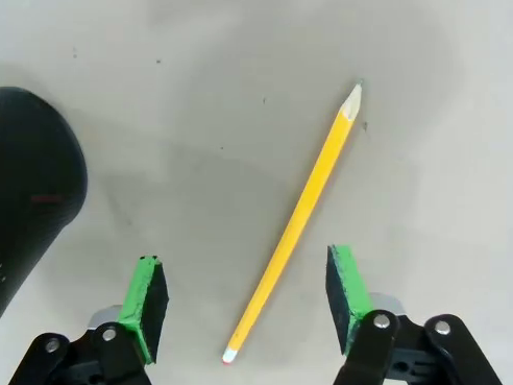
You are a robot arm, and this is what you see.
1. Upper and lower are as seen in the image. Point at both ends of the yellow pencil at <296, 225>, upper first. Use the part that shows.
<360, 83> and <224, 363>
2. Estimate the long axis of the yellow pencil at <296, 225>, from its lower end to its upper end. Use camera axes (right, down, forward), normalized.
(0.33, -0.83, -0.45)
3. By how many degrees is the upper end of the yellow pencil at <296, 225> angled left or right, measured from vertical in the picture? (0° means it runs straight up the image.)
26 deg right
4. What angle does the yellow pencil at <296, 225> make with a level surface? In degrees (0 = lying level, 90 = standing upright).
1 deg
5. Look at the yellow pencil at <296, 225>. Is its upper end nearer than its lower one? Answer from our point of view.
yes
